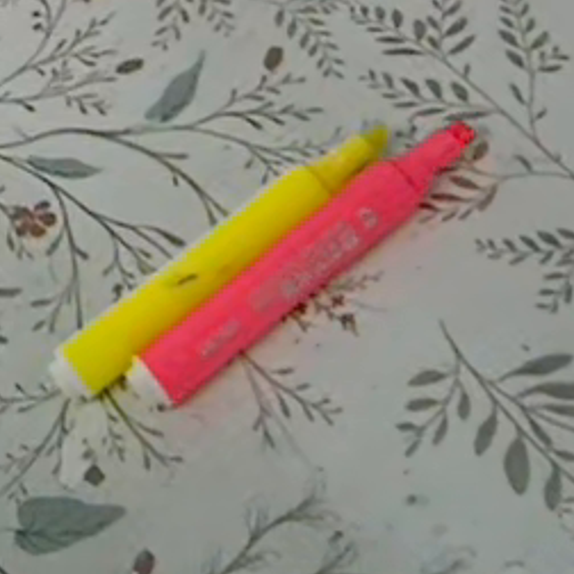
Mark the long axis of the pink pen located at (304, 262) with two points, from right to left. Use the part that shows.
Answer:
(469, 128) and (146, 390)
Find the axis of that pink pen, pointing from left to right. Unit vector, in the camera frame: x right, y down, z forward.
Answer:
x=0.75, y=-0.63, z=0.22
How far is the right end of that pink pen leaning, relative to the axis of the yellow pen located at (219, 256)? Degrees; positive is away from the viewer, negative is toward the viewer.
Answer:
2
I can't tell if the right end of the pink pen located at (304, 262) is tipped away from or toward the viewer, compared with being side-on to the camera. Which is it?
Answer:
away
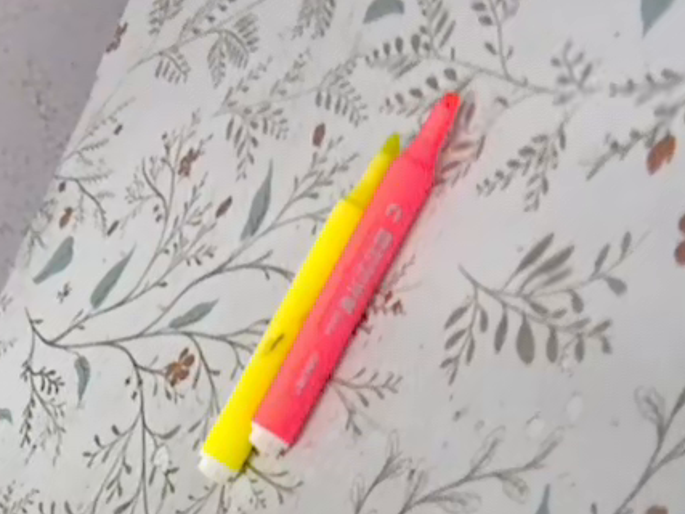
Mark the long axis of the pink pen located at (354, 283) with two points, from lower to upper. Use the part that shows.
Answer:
(261, 452) and (458, 93)
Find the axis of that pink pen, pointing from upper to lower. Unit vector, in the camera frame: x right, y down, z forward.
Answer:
x=-0.50, y=0.84, z=-0.23
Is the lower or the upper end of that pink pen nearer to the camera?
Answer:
lower
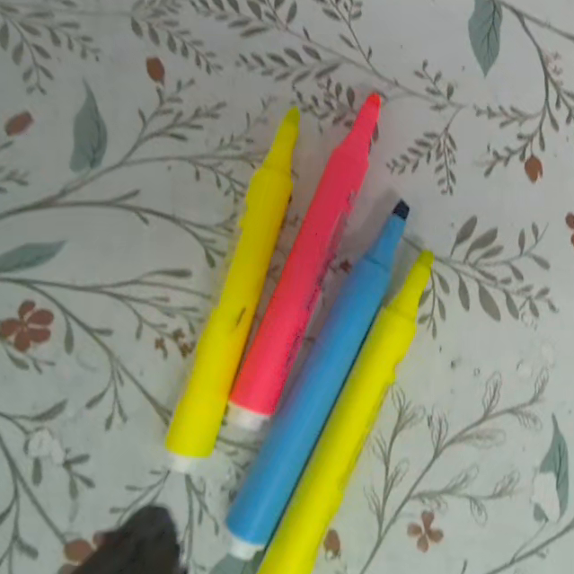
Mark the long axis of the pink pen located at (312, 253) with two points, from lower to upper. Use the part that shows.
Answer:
(242, 429) and (375, 93)
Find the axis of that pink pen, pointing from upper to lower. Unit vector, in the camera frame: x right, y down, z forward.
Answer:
x=-0.37, y=0.92, z=-0.09
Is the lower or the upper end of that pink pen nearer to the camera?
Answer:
lower
